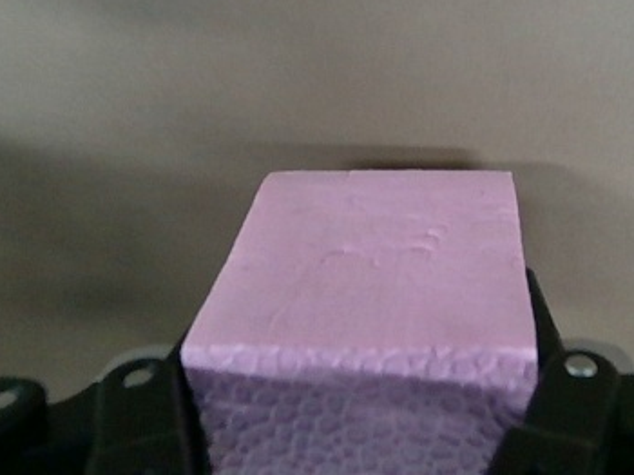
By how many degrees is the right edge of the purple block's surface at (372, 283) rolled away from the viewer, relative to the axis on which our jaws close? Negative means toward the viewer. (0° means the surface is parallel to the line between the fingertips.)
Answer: -1
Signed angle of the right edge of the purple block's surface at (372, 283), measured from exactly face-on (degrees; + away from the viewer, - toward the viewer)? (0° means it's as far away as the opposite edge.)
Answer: -7
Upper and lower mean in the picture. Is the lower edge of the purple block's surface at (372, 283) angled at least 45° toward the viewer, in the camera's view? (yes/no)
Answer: Yes
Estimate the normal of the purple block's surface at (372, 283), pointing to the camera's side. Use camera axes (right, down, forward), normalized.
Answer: [-0.10, -0.85, -0.52]
